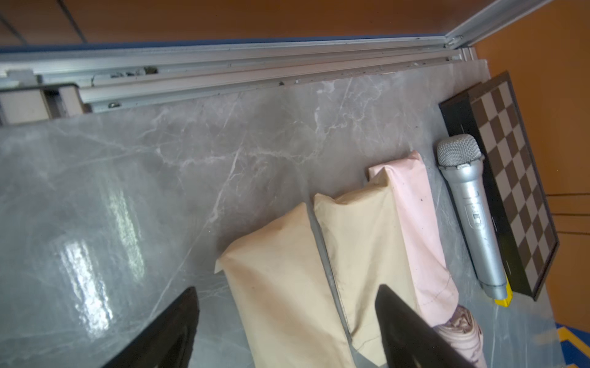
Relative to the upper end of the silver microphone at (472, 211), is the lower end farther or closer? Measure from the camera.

Farther.

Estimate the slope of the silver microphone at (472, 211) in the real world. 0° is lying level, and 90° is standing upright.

4°.

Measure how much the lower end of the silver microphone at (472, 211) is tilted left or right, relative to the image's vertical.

Right by 15°.

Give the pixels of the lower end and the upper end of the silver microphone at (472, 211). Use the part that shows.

(497, 299) and (452, 136)

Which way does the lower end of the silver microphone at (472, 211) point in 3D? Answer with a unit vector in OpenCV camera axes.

(0.40, 0.90, 0.19)

